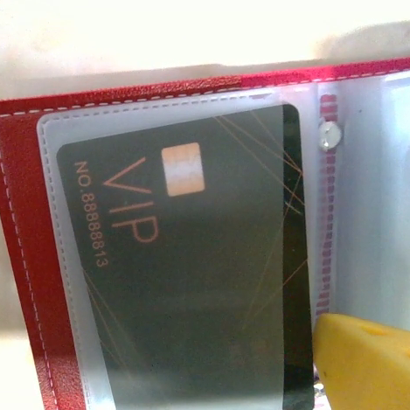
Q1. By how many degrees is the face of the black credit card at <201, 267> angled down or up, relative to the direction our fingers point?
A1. up by 12 degrees

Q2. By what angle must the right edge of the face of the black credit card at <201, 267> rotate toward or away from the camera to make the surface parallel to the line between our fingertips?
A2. turn it toward the camera by 6 degrees

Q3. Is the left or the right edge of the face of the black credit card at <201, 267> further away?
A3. the right edge

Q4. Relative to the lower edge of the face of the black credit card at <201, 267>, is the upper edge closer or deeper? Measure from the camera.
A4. closer

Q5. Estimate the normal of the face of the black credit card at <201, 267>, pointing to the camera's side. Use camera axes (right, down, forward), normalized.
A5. (0.28, 0.25, -0.93)

